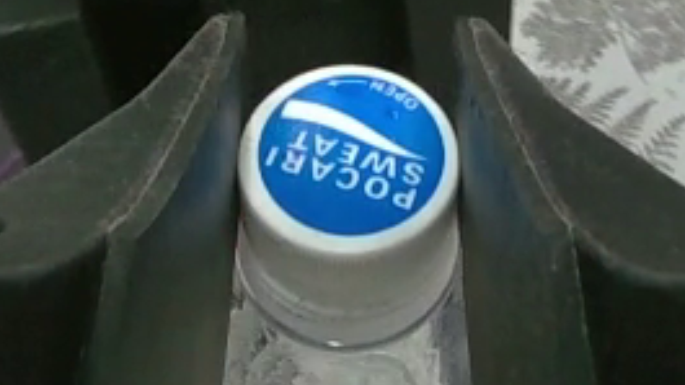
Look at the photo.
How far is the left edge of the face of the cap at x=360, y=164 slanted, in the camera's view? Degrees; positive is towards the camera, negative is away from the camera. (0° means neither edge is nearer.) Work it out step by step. Normal (right, down, forward): x=0.03, y=-0.37, z=-0.93
Result: 3
